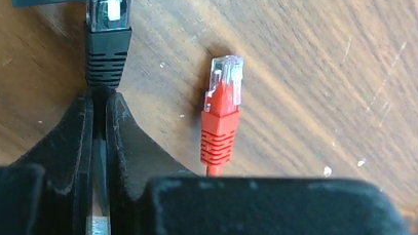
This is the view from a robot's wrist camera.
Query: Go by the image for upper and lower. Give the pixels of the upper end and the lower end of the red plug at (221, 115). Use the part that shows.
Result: (227, 55) and (214, 176)
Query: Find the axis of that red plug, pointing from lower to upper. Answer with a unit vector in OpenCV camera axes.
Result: x=0.11, y=-0.94, z=-0.34
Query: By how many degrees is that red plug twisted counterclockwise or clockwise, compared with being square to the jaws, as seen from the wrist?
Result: 3° clockwise
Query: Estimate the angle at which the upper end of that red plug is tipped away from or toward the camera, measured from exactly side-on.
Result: 20° toward
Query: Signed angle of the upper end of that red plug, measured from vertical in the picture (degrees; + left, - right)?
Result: -6
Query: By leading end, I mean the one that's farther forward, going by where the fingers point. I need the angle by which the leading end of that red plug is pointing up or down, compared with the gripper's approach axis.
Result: 51° up
